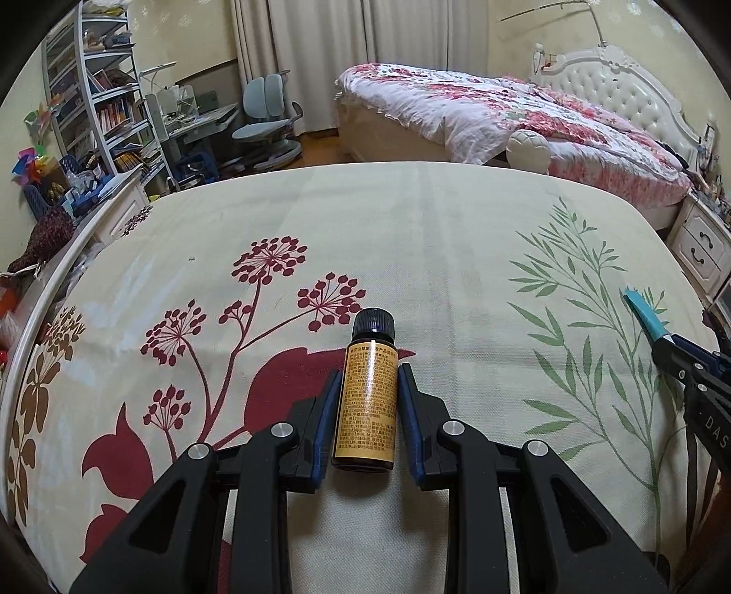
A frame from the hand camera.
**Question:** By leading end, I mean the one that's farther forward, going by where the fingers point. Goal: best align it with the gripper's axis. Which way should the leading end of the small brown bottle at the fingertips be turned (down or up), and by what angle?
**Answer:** Turn it down by 35°

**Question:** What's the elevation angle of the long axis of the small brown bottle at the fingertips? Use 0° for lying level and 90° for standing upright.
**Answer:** 1°

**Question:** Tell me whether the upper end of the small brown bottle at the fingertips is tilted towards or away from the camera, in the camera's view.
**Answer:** Away from the camera

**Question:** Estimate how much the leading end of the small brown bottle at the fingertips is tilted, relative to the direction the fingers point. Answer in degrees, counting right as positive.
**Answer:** 4

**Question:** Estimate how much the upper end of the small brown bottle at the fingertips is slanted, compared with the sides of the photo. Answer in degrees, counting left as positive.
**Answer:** -4

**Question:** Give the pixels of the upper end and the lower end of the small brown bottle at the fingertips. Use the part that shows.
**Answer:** [374, 308] and [364, 471]

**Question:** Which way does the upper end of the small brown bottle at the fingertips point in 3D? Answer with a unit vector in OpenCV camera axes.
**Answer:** x=0.06, y=-0.75, z=0.66

